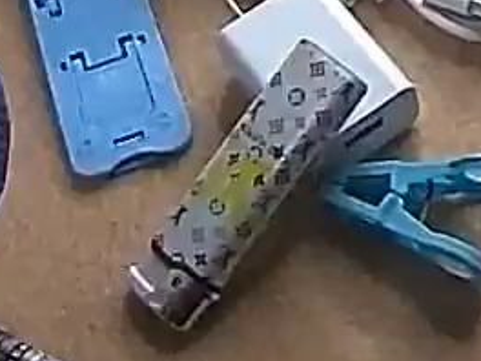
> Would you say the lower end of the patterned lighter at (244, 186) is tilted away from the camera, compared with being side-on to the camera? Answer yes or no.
yes
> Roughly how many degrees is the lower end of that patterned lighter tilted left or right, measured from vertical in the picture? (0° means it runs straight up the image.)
left by 37°
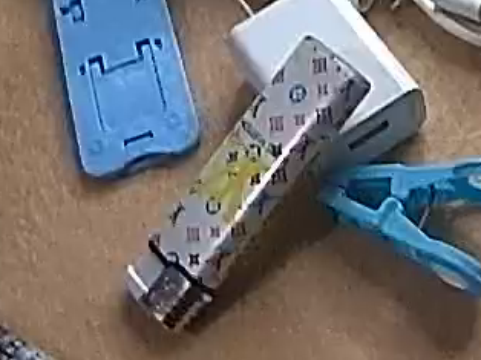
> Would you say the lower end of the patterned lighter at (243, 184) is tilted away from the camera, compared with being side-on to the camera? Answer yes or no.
yes
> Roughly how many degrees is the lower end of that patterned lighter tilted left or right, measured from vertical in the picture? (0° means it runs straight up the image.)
left by 37°
